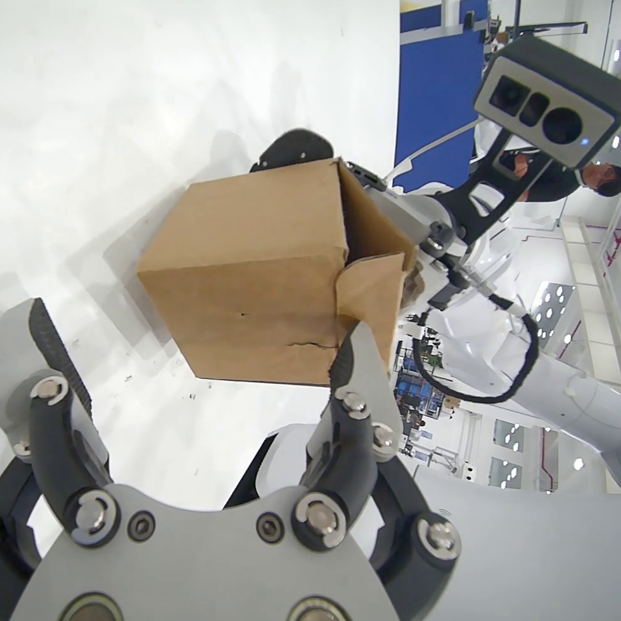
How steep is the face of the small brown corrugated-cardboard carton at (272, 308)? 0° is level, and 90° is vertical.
68 deg.
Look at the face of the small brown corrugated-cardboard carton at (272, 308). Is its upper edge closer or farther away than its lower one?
Closer.
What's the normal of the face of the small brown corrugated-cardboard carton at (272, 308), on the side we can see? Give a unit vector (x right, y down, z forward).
(0.02, 0.71, -0.70)
